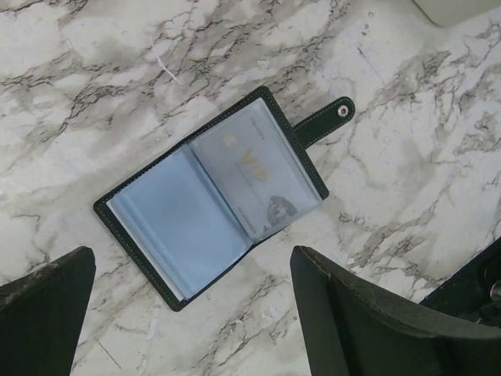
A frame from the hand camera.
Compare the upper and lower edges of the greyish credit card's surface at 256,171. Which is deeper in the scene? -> lower
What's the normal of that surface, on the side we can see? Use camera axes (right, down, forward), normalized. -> [0.09, 0.21, -0.97]
